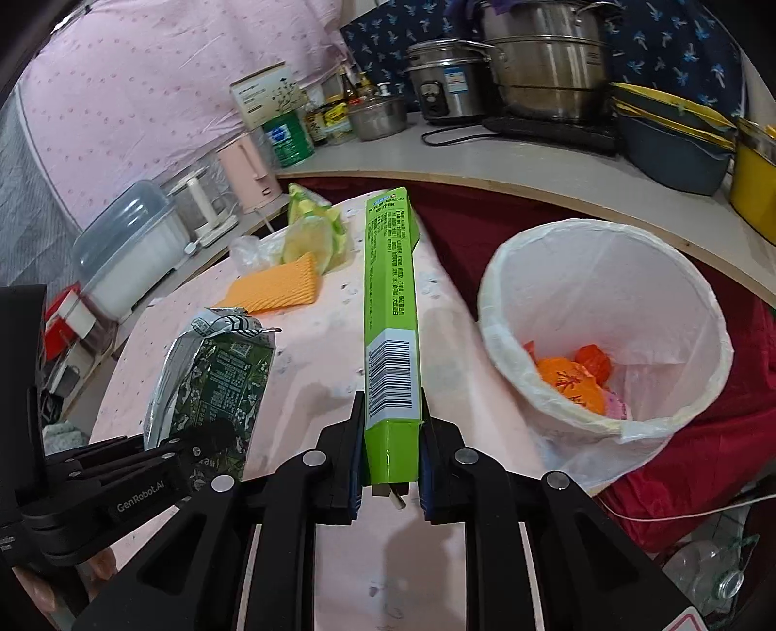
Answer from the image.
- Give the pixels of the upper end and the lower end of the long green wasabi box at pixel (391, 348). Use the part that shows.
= (391, 187) and (391, 508)
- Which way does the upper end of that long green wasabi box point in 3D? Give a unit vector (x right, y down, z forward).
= [0.00, -0.87, 0.50]
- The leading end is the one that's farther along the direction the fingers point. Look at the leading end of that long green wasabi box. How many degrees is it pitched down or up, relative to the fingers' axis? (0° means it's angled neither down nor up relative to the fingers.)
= 47° up.
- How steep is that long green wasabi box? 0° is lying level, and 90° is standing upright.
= 15°.
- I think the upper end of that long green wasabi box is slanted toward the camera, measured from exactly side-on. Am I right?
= No.
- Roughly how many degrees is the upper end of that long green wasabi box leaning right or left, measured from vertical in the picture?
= 0°.
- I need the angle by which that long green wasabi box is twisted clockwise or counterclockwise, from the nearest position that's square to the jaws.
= 0°.
